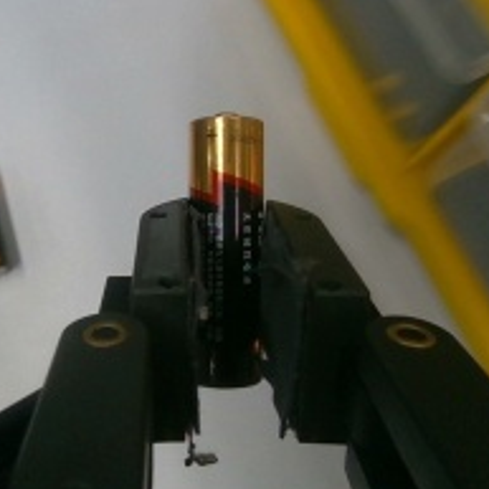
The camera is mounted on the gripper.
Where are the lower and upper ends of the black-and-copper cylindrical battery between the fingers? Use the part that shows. <230, 386> and <226, 115>
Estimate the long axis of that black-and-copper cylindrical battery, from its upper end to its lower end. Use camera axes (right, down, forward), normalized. (0.01, 1.00, 0.02)
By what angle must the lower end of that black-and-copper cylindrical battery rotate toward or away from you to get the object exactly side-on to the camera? turn it toward me by 2 deg
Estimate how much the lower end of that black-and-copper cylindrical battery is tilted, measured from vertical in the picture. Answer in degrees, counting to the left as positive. -1
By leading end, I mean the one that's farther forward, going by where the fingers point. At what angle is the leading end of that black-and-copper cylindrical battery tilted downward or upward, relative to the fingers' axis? upward by 71 deg
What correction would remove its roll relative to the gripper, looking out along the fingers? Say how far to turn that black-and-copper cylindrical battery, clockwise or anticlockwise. turn it clockwise by 1 deg
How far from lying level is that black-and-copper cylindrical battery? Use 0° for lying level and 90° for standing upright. 16 deg
